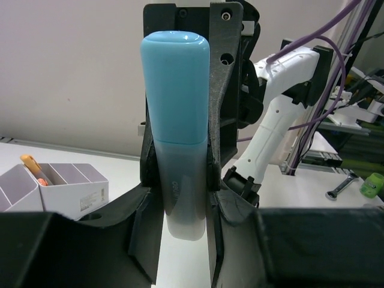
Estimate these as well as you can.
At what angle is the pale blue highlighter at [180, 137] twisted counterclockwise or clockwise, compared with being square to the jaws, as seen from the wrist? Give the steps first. Ends: upper [174, 30]; lower [186, 241]
Axis, lower to upper (right, down, forward): x=-0.02, y=-0.84, z=-0.55
Fingers: x=0.00, y=-0.77, z=0.64
Result: 1° counterclockwise
